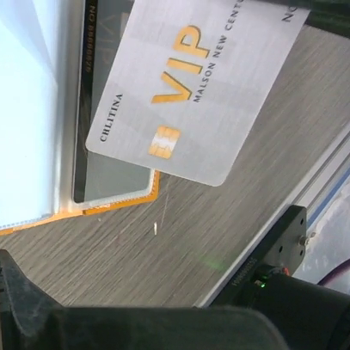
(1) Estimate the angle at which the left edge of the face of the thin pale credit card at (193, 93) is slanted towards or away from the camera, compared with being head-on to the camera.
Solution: towards the camera by 16 deg
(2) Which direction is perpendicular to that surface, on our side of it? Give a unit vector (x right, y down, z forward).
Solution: [0.24, 0.19, -0.95]
